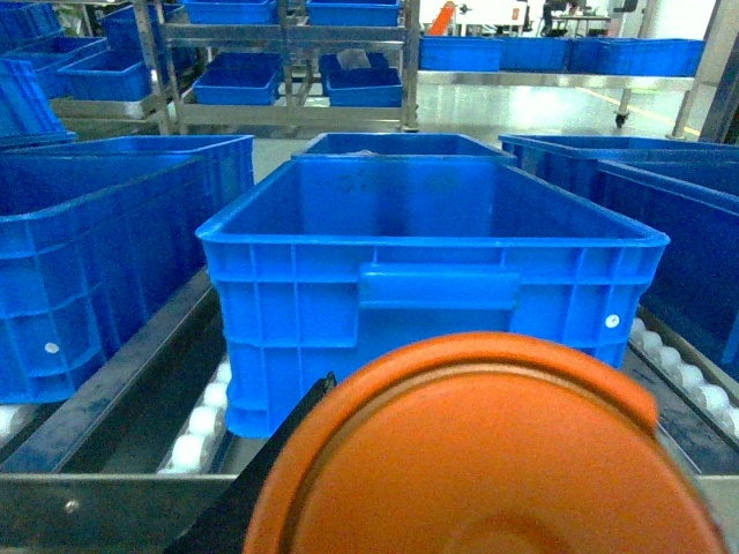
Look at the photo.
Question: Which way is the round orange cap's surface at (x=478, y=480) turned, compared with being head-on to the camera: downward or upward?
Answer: up

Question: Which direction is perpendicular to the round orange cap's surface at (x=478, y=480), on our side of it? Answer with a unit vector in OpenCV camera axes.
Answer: [-0.05, -0.56, -0.83]

